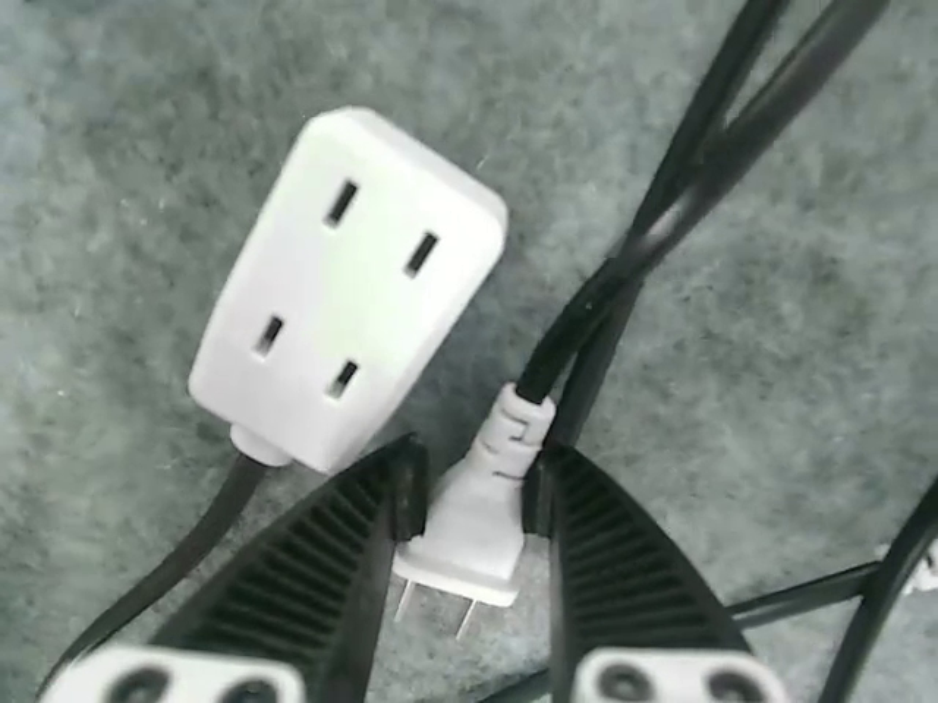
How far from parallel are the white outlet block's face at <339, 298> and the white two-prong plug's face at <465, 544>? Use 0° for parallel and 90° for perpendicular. 16 deg
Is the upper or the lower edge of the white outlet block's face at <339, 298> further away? the lower edge
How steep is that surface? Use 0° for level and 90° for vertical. 6 deg
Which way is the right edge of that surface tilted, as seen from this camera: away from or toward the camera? toward the camera
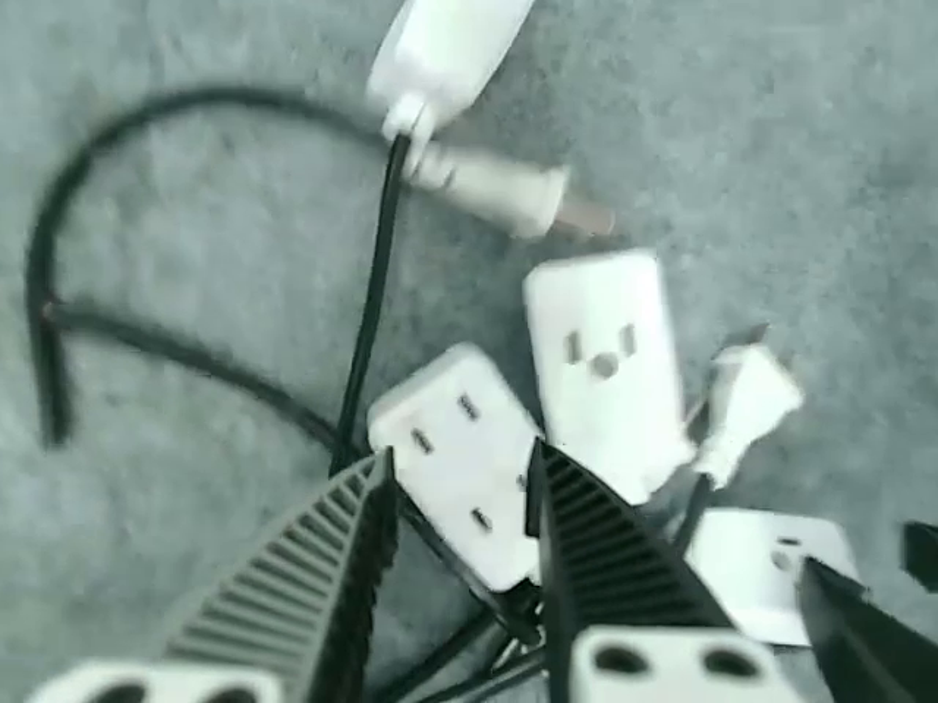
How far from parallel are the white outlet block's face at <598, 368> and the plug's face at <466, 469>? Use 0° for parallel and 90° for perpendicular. 6 deg
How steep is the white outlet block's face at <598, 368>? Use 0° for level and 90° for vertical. 7 deg
